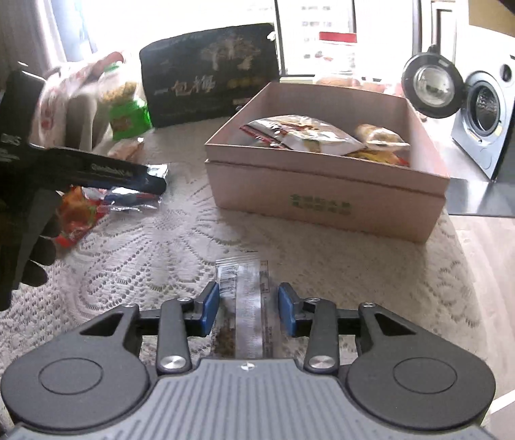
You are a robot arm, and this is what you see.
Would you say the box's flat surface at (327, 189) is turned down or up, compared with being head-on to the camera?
Down
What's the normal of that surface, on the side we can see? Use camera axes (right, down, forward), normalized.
x=-0.32, y=0.65, z=-0.69
